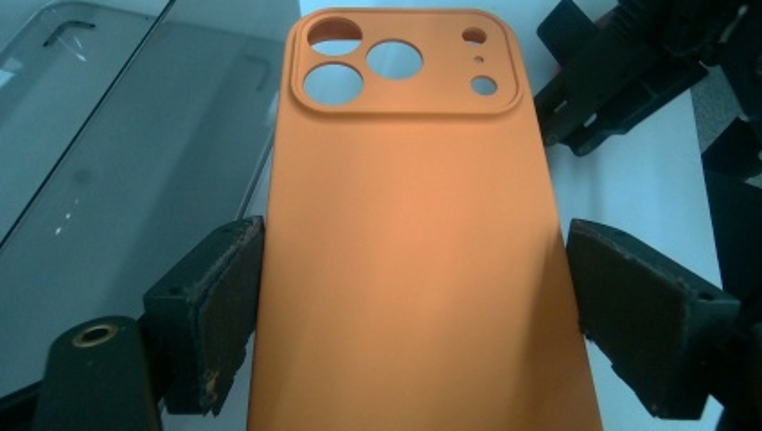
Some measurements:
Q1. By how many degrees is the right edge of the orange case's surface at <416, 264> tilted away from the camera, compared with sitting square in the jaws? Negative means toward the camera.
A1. 2

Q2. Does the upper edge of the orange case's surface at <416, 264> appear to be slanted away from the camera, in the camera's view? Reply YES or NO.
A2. YES

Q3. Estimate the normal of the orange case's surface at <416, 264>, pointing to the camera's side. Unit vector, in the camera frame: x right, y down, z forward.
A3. (0.03, -0.36, -0.93)

